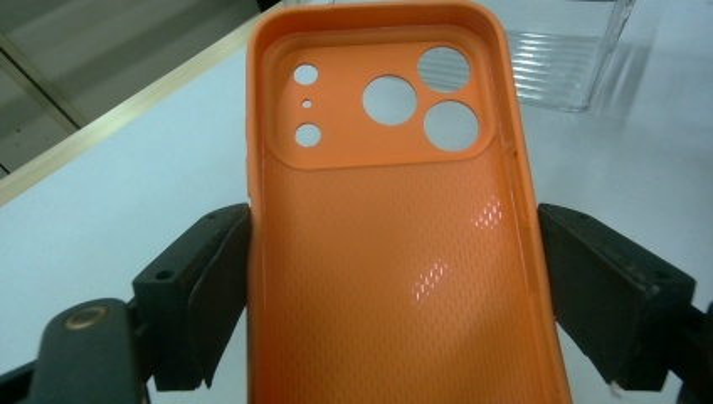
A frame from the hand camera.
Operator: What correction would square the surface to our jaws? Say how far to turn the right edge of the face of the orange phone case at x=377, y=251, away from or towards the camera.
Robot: 0°.
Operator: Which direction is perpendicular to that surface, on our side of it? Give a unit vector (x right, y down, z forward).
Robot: [0.00, -0.24, -0.97]
